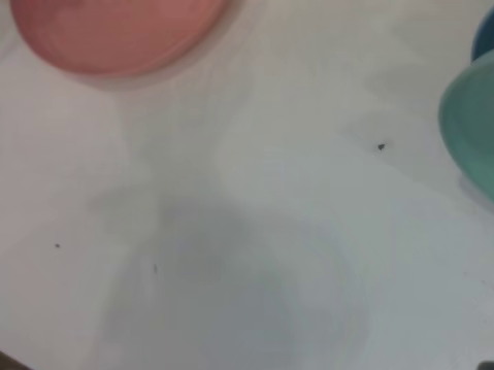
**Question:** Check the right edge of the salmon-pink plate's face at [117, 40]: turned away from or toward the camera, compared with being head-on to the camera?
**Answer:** toward

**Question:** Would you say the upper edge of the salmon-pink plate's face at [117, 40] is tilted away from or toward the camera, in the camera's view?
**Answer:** away

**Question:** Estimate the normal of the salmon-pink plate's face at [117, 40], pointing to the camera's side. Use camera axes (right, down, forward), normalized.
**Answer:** [-0.35, -0.34, -0.88]

